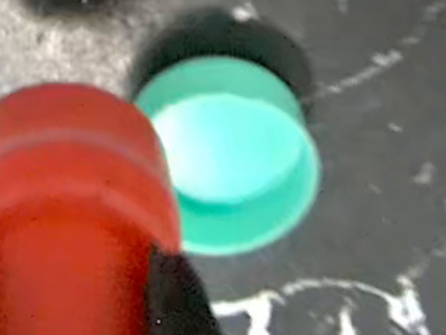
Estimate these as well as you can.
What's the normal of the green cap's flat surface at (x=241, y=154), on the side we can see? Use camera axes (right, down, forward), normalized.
(-0.02, 0.66, -0.75)
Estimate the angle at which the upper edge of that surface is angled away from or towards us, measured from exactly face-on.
41 degrees towards us
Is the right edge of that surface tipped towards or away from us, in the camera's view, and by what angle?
0 degrees
